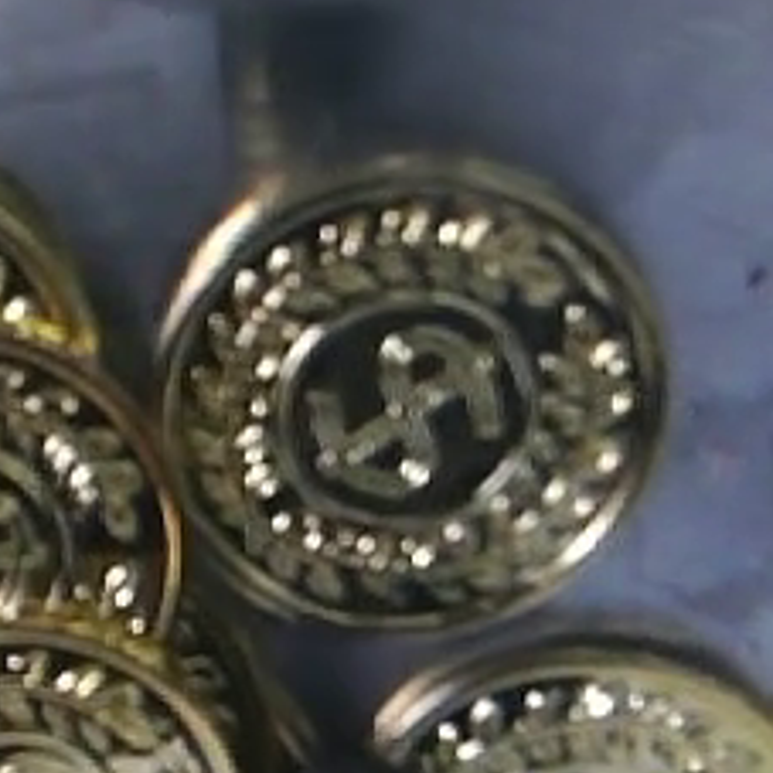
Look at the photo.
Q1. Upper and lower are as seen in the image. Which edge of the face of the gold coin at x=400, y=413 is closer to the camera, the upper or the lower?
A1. upper

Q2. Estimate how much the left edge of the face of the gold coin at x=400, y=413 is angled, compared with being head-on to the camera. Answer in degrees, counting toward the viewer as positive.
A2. 8

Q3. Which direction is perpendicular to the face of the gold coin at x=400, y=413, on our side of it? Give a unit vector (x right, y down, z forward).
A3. (0.13, 0.32, -0.94)

